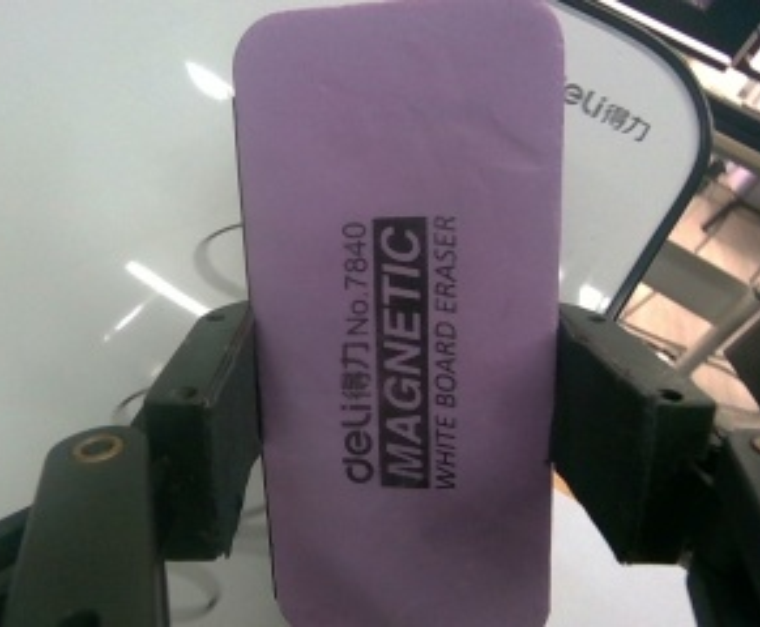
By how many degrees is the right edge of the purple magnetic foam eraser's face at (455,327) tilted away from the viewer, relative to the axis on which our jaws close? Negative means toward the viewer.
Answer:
-5
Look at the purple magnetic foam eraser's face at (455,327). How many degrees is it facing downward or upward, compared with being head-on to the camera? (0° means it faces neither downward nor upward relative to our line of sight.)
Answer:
12° downward
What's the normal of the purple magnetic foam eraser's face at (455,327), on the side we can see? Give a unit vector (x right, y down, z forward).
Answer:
x=-0.04, y=0.18, z=-0.98
